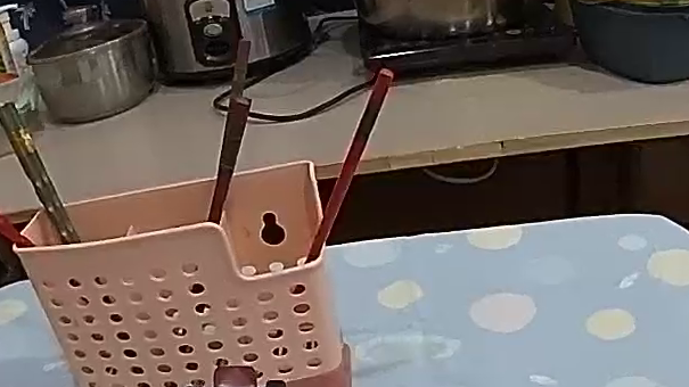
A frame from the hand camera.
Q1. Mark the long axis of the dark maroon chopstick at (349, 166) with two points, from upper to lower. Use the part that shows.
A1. (387, 68) and (310, 264)

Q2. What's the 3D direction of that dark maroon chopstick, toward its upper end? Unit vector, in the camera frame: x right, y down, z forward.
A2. (0.33, -0.81, -0.48)

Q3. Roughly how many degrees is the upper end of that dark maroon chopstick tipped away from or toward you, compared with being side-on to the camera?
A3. Toward by 27 deg

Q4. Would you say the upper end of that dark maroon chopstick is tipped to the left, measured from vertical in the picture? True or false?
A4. False

